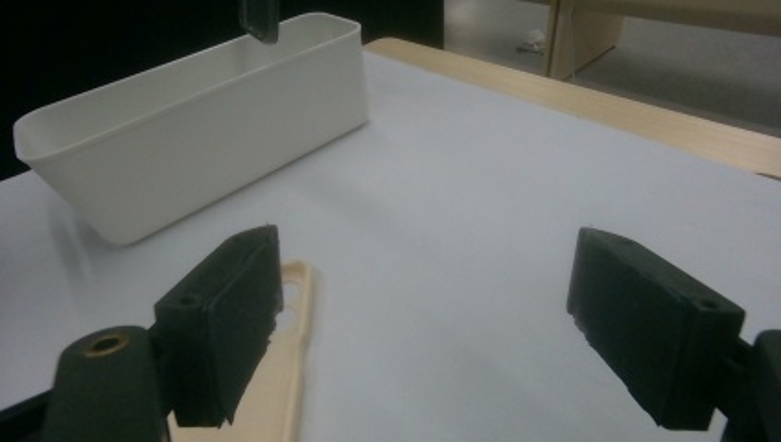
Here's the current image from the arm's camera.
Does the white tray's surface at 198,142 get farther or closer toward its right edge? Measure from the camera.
Farther
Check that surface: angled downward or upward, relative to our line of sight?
Down
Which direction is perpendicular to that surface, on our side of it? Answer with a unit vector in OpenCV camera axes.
x=0.62, y=0.50, z=-0.60
